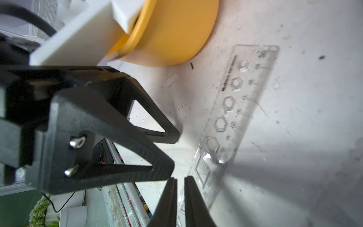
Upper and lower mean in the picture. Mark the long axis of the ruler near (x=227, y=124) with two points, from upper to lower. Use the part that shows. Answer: (x=262, y=43) and (x=195, y=199)
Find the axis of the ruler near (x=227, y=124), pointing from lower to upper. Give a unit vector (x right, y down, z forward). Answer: (0.32, -0.91, -0.27)
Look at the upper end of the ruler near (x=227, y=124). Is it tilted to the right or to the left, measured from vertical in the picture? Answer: right
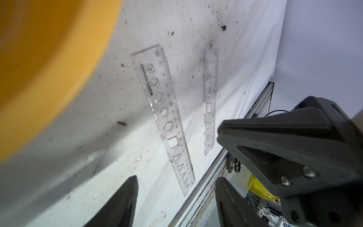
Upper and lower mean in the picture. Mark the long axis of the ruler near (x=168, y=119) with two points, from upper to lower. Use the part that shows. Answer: (x=145, y=47) and (x=190, y=193)
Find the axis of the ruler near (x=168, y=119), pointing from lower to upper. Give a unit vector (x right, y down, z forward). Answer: (-0.20, -0.81, -0.56)
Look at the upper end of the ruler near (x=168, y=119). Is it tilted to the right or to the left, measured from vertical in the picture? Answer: left
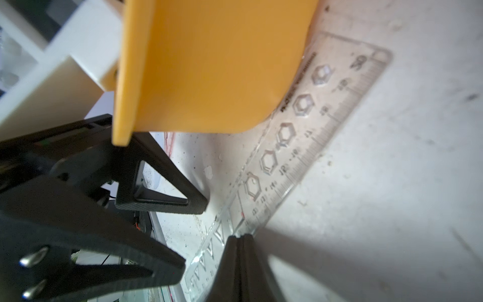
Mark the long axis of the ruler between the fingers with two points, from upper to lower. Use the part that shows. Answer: (x=364, y=38) and (x=182, y=290)
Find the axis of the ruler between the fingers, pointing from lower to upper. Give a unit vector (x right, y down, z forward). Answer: (0.44, -0.73, -0.52)
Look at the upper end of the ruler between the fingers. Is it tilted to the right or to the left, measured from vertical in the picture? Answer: right
